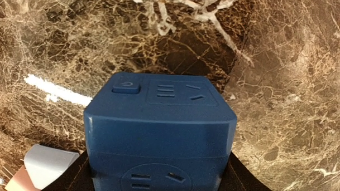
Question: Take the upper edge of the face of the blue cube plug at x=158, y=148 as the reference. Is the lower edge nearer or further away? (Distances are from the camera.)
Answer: further away

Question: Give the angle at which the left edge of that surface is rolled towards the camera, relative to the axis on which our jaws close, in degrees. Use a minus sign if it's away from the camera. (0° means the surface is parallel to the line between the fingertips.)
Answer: -1

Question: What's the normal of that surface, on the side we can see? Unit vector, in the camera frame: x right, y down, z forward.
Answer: [0.04, 0.36, -0.93]

